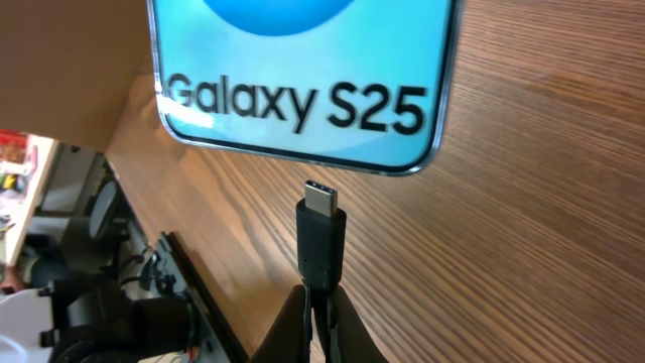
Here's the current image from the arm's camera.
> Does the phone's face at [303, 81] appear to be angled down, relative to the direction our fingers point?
no
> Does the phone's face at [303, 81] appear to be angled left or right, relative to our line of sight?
left
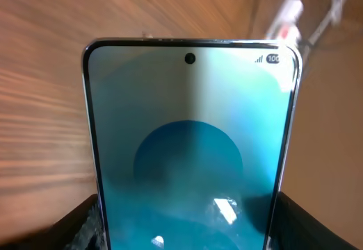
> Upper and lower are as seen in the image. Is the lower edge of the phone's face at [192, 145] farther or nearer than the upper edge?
farther
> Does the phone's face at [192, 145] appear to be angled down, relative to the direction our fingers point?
no
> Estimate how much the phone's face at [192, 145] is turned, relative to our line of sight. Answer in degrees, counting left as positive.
0
